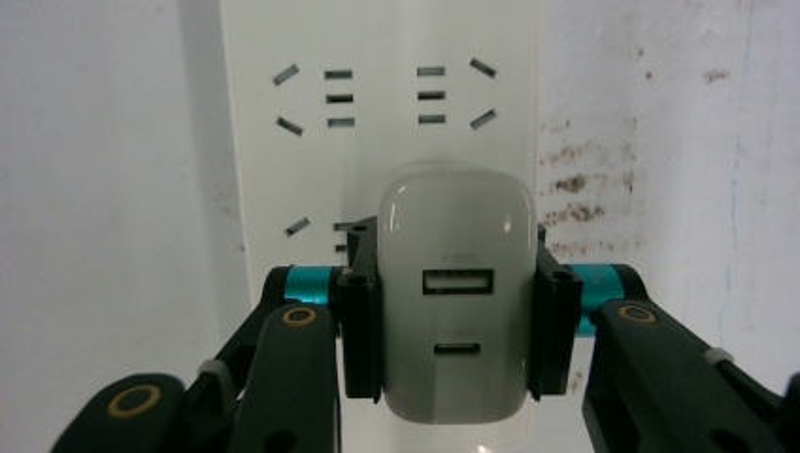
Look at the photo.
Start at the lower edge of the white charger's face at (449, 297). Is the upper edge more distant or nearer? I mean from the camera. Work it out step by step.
Normal (right, down, forward): (-0.01, 0.16, -0.99)
Result: Nearer.
